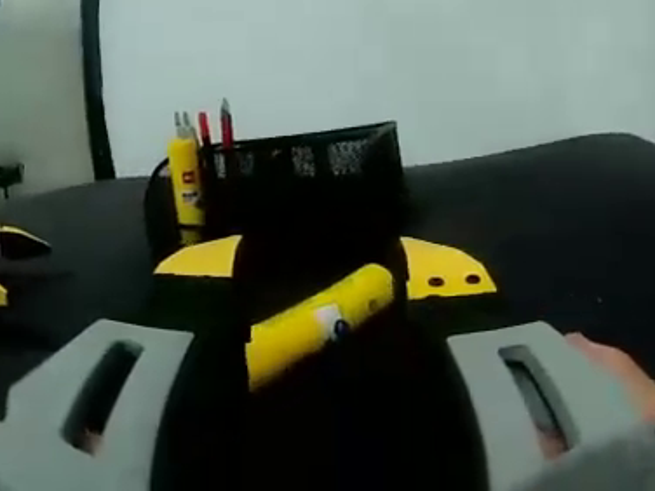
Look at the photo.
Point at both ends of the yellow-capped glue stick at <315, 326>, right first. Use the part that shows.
<389, 272> and <236, 372>

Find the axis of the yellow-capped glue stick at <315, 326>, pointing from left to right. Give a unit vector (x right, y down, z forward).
(0.68, -0.39, 0.61)

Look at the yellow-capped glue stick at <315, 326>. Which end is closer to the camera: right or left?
left

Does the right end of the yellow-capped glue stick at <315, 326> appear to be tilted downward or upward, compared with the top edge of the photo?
up

